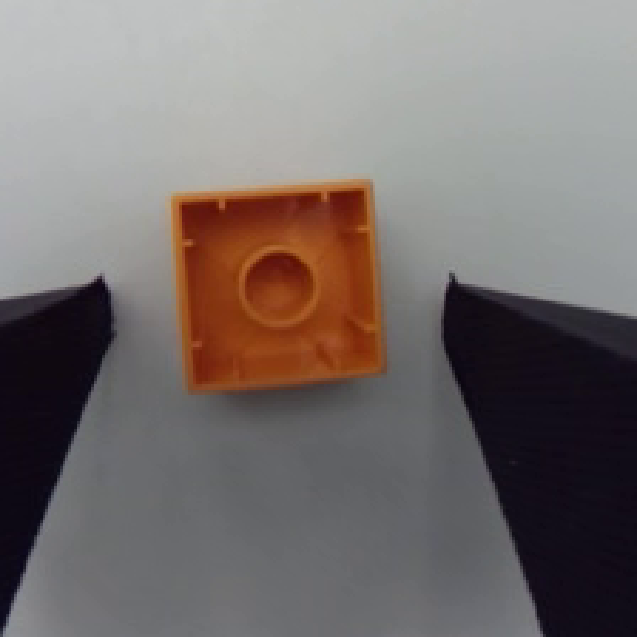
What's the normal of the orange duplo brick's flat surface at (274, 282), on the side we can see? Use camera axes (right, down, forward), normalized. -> [0.18, 0.16, -0.97]
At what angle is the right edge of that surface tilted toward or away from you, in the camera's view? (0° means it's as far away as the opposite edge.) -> 6° away from me
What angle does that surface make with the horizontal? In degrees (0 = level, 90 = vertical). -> 2°
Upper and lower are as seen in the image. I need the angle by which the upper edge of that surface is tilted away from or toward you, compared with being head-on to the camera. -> 6° toward me
